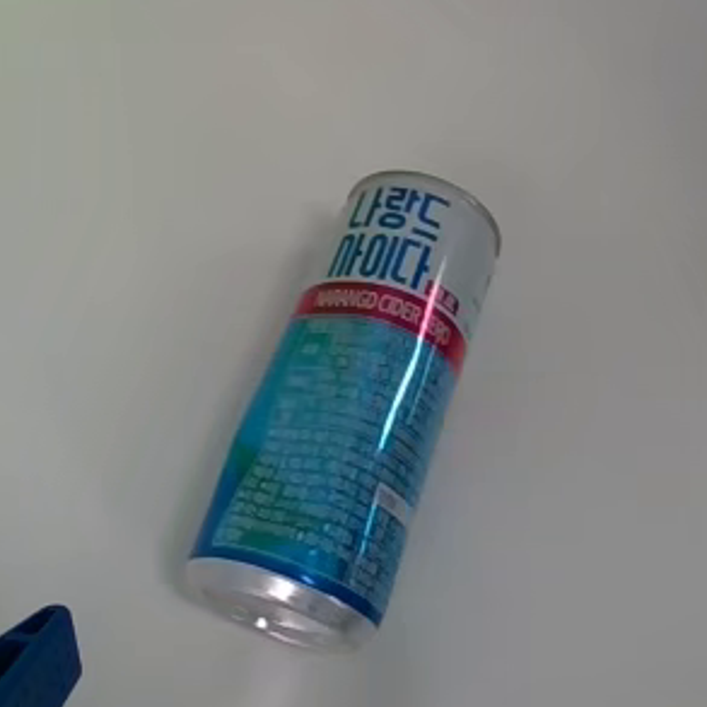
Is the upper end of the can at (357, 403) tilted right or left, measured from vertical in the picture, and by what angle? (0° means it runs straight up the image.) 21° right
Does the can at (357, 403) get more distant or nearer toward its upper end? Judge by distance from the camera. more distant
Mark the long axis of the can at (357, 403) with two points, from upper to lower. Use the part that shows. (443, 180) and (267, 634)
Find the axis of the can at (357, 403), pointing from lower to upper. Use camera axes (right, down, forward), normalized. [0.33, -0.84, 0.44]
